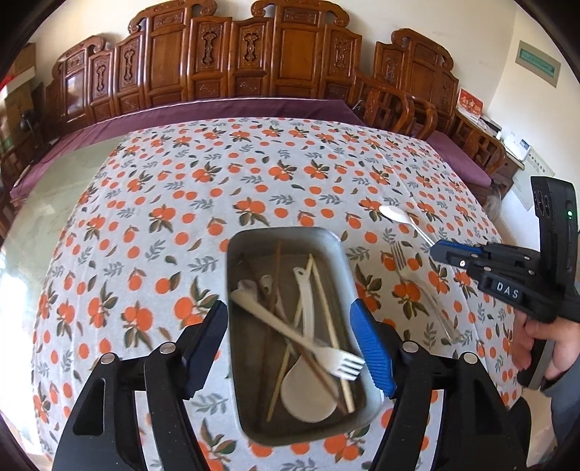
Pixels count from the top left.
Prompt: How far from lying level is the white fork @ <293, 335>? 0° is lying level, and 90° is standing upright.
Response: 1 degree

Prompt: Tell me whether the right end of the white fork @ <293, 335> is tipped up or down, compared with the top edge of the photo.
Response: Down

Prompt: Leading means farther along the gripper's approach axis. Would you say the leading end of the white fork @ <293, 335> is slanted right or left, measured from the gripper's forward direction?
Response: Left

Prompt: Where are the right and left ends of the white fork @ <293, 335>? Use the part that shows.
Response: <358, 374> and <232, 290>

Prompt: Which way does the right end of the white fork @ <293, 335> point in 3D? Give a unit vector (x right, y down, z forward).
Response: [0.82, 0.50, -0.27]

